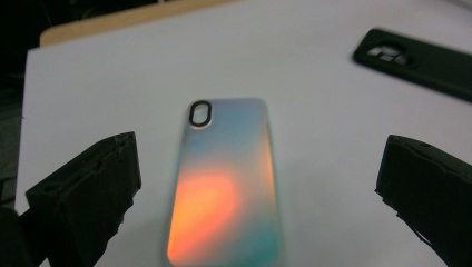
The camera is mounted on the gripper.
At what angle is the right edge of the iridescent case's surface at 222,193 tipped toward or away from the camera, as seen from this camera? toward by 3°
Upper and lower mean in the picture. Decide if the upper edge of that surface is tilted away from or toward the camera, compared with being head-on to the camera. away
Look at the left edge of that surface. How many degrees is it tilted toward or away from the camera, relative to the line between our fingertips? 0°
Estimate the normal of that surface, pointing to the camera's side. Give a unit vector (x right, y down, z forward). (-0.01, -0.62, -0.79)
